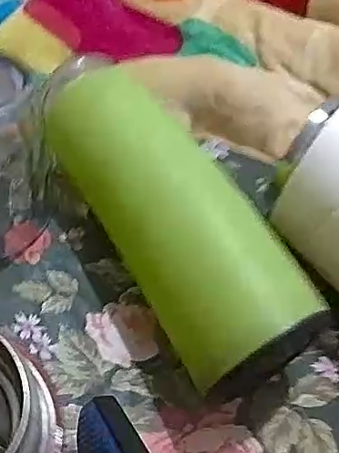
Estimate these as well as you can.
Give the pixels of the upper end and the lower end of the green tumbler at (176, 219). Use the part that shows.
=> (69, 72) and (269, 374)
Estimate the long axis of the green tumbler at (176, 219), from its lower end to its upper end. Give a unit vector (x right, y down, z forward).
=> (-0.50, -0.75, 0.44)
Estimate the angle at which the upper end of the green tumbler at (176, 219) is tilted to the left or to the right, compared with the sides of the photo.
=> Left by 33 deg.
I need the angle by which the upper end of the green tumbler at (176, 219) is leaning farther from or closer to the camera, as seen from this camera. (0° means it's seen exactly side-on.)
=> Farther by 29 deg.
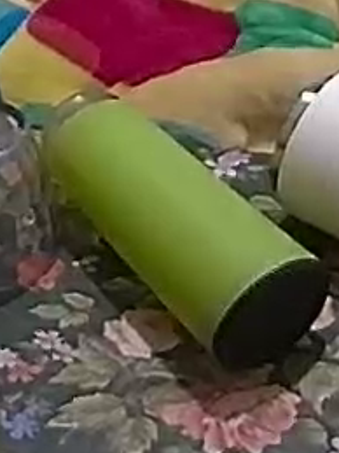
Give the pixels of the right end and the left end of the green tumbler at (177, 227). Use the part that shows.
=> (296, 340) and (60, 108)
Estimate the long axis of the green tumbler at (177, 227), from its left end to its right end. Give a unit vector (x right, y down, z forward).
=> (0.55, 0.58, -0.60)
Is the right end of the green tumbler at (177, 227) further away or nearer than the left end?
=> Nearer.
